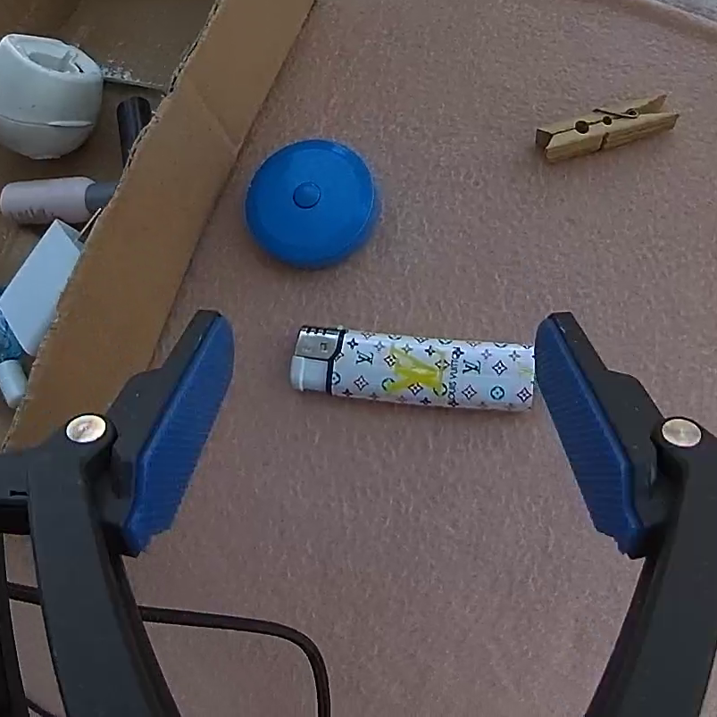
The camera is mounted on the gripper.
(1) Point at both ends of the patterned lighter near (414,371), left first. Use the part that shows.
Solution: (292,356) and (536,379)
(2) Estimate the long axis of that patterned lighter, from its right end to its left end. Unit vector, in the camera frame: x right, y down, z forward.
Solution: (-0.97, -0.12, 0.21)
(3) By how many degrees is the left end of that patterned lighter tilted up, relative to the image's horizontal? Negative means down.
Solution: 6
